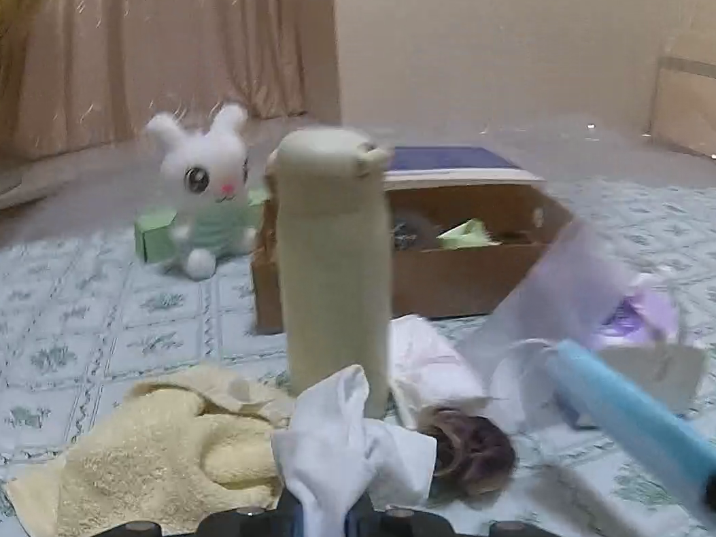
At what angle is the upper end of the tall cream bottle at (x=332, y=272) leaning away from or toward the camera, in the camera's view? 24 deg toward the camera
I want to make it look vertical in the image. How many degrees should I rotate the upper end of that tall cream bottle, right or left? turn it 2 deg right
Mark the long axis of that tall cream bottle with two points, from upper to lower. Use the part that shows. (x=328, y=127) and (x=336, y=418)
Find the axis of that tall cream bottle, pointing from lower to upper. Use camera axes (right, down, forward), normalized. [0.00, -0.93, -0.36]
